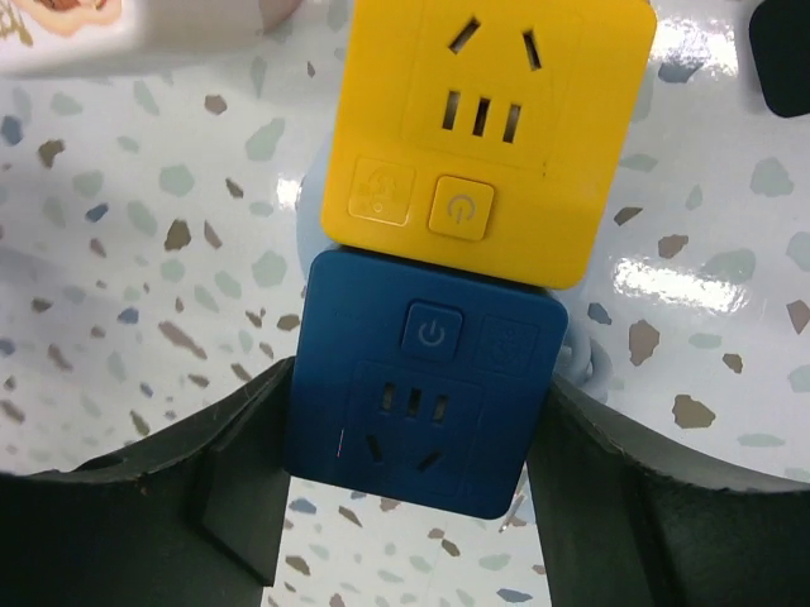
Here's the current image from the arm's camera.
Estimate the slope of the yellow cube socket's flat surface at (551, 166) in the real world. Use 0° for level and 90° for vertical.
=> 17 degrees.
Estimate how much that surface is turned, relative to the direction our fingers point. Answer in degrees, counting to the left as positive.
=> 3
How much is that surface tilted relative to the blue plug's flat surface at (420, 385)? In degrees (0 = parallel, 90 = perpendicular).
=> 1 degree.
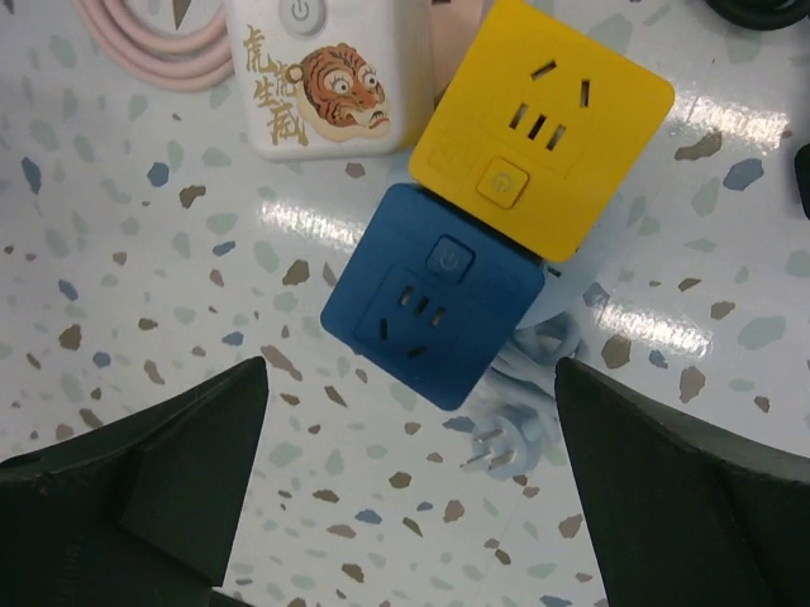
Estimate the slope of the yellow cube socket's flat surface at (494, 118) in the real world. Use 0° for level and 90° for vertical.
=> 10 degrees.
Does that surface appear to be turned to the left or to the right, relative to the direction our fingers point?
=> Left.
